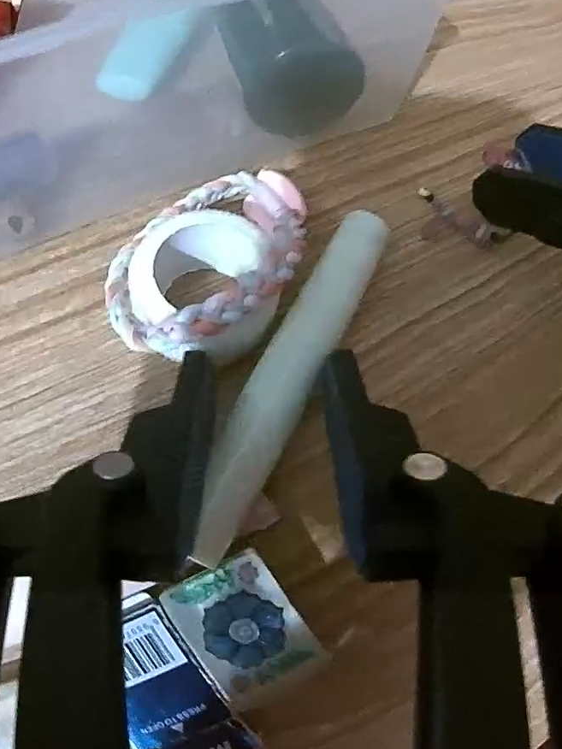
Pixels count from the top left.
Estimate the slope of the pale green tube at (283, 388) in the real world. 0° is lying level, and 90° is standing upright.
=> 4 degrees
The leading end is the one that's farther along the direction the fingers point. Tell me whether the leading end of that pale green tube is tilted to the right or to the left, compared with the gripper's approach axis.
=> right
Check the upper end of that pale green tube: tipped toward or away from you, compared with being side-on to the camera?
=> away
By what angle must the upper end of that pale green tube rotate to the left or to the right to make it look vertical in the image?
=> turn it left by 28 degrees
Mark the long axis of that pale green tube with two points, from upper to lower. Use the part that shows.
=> (369, 212) and (190, 558)
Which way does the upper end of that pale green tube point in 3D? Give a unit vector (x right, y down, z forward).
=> (0.43, -0.82, 0.38)
